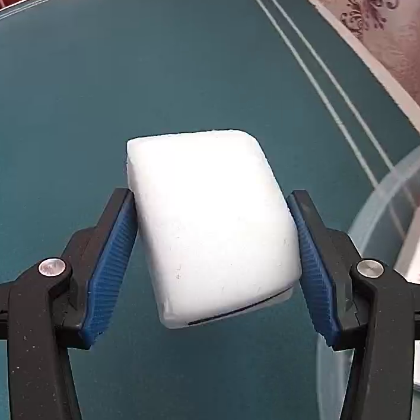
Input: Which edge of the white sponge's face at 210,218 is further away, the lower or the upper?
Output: Upper
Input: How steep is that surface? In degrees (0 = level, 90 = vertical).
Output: 17°
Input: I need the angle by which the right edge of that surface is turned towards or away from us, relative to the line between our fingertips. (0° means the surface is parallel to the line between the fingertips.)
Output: Away by 6°
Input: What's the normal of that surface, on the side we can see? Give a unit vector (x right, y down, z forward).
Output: x=0.11, y=-0.44, z=-0.89
